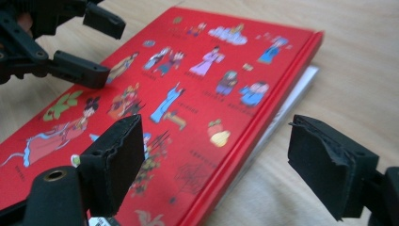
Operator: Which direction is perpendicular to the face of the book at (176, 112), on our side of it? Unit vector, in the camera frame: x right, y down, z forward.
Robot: [-0.21, -0.58, -0.78]
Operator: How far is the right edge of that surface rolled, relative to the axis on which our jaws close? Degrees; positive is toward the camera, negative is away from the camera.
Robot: 13
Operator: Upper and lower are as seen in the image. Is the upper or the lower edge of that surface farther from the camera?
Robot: The upper edge.
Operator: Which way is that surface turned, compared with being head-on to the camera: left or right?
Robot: Left.
